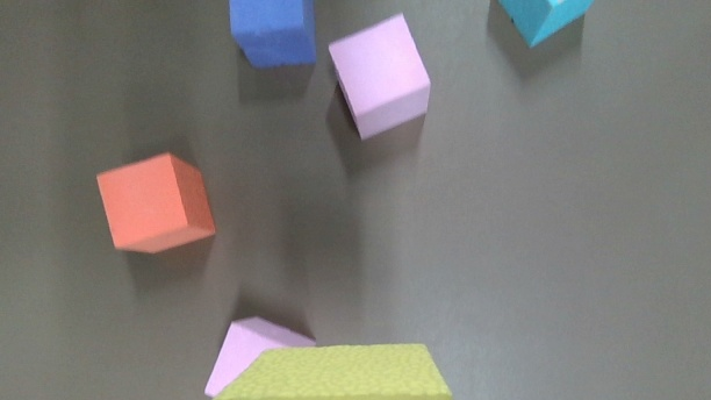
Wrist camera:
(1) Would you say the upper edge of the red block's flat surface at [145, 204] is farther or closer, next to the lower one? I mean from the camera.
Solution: Farther
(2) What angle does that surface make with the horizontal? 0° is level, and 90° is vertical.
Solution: 1 degree
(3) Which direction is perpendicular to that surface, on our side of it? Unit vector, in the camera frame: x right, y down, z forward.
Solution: [-0.06, -0.18, -0.98]
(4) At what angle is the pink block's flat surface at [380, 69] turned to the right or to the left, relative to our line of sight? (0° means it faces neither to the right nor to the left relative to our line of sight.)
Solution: 1 degree left
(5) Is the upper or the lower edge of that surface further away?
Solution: Upper
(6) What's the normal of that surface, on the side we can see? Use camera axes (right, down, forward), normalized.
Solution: [-0.07, -0.18, -0.98]
